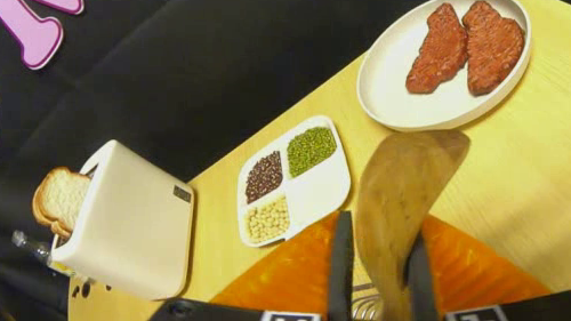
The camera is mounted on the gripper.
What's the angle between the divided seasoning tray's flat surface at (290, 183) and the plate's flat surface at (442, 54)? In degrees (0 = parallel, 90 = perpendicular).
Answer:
7 degrees.
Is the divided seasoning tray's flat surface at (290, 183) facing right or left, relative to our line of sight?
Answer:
Left.
